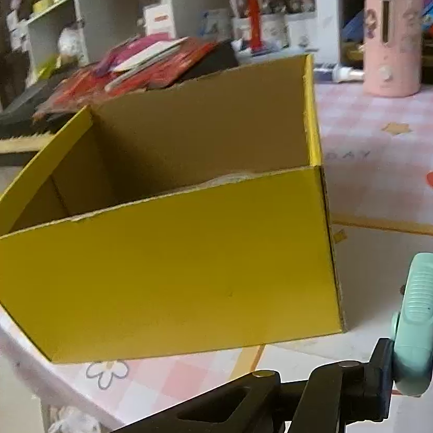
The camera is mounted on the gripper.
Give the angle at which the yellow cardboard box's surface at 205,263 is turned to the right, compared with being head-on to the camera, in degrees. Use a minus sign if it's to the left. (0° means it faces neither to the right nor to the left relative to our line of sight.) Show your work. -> Normal (right, down, forward): x=-0.13, y=0.61, z=-0.79
Result: -10
